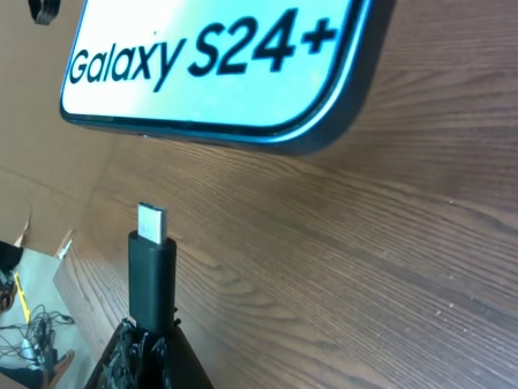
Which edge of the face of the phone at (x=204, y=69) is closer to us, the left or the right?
the right edge
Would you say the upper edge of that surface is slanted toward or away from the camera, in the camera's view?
away from the camera
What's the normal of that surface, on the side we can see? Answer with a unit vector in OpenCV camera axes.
(-0.50, -0.20, -0.84)
